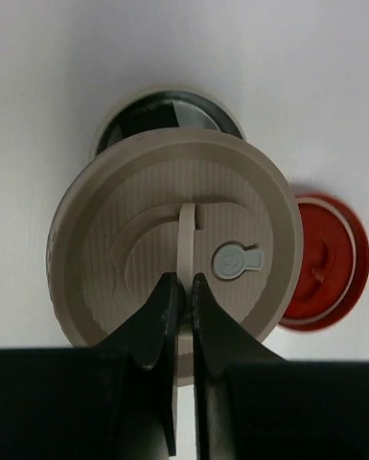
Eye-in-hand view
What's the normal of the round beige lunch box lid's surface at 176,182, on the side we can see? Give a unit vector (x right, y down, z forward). (0.10, 0.26, -0.96)
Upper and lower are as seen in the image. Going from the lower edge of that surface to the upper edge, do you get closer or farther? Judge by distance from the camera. closer
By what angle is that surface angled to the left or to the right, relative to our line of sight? right by 5°
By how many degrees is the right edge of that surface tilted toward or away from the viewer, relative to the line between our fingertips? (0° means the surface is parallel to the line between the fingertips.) away by 6°
